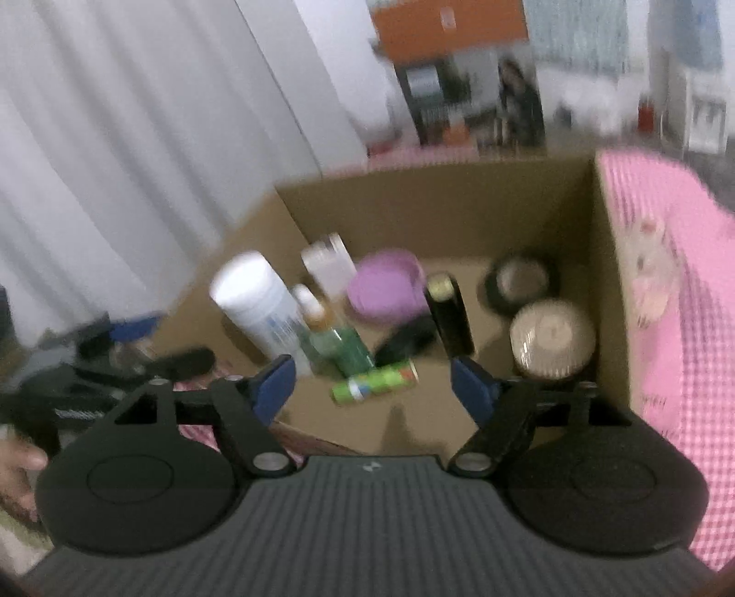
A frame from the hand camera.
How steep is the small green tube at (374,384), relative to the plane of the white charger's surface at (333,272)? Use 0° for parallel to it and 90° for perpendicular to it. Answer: 2 degrees
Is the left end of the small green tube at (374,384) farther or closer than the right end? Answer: farther
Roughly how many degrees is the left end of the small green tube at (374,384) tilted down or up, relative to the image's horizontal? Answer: down by 19 degrees
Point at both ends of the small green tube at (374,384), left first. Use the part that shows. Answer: (331,397) and (416,369)
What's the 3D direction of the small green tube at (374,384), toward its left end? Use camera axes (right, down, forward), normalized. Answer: x=-0.93, y=0.35, z=0.09
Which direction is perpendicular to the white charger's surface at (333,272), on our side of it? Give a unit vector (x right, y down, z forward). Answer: x=0.09, y=0.55, z=-0.83
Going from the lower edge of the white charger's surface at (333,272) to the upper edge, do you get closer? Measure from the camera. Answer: yes
